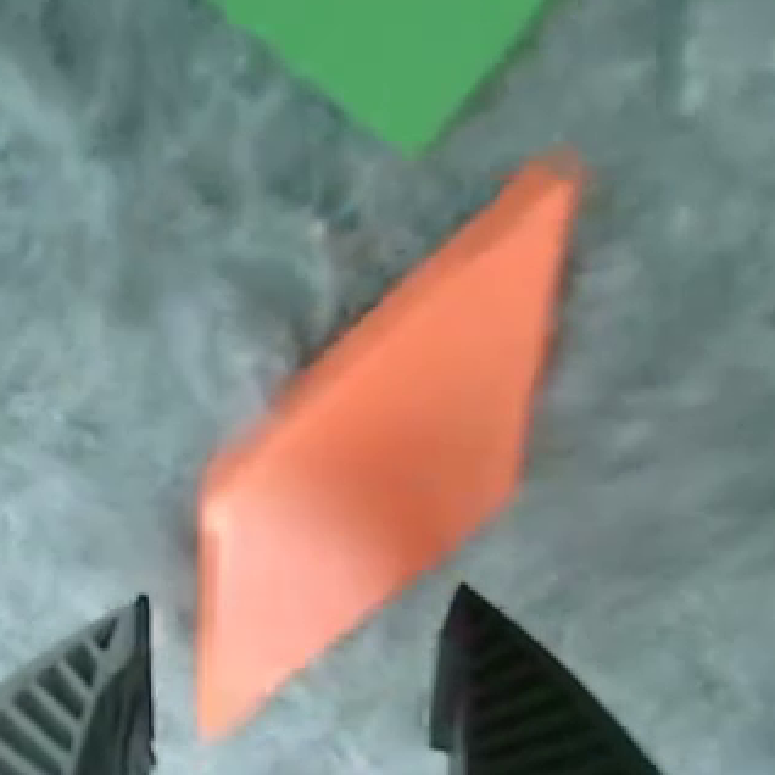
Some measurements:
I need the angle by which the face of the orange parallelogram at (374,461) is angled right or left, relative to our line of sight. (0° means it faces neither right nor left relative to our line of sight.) Right by 15 degrees
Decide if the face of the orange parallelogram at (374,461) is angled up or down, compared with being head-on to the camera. Down
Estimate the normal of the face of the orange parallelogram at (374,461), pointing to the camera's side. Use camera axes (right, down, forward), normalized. (0.25, 0.35, -0.90)
